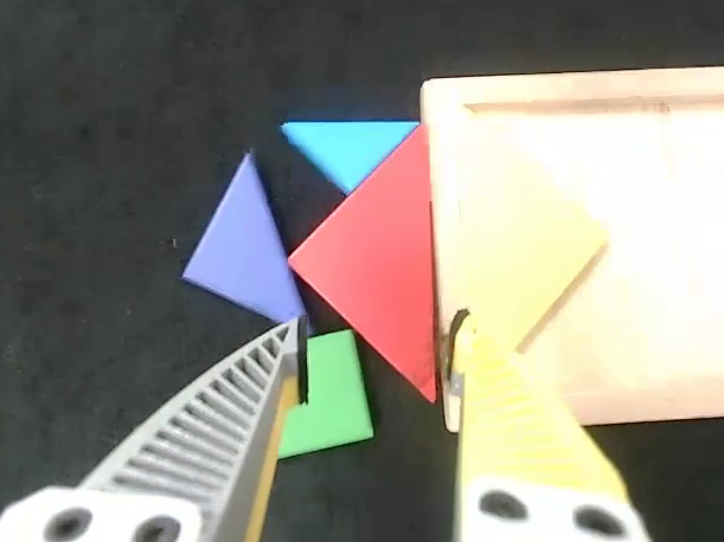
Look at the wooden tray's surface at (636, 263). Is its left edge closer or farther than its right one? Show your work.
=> Normal (right, down, forward): x=0.08, y=-0.06, z=-1.00
Result: Closer.
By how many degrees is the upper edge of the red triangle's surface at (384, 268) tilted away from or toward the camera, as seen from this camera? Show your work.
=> Normal (right, down, forward): x=0.07, y=-0.08, z=-0.99
Result: Away by 5 degrees.
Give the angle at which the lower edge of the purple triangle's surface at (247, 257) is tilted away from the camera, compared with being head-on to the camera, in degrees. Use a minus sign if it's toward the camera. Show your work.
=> Normal (right, down, forward): x=0.07, y=-0.09, z=-0.99
Result: -6
